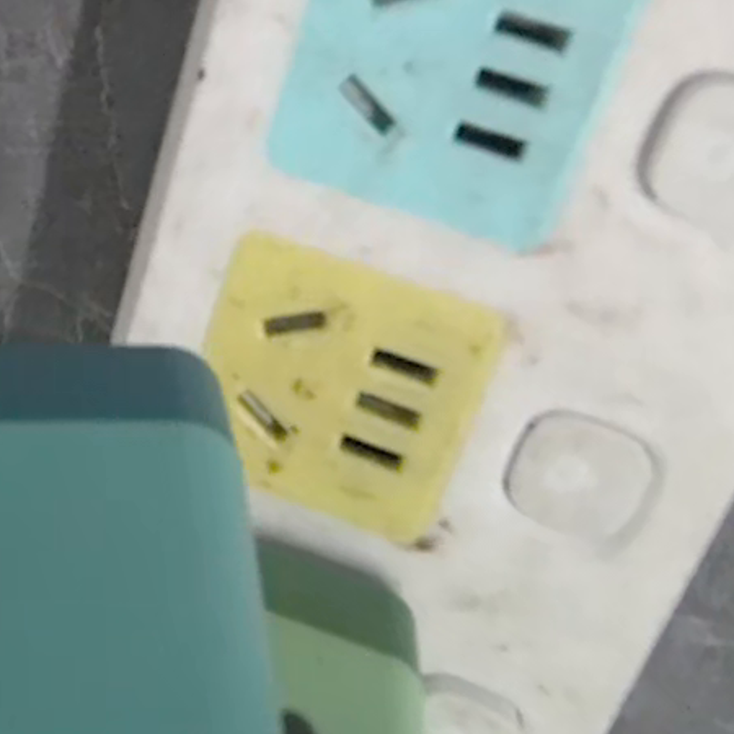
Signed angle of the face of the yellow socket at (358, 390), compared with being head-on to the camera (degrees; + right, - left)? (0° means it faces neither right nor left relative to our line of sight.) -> -2
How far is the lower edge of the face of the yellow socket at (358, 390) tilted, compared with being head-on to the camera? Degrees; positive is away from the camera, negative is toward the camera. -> 31
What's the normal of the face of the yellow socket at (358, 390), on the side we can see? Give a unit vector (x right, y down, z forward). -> (-0.02, 0.50, -0.86)
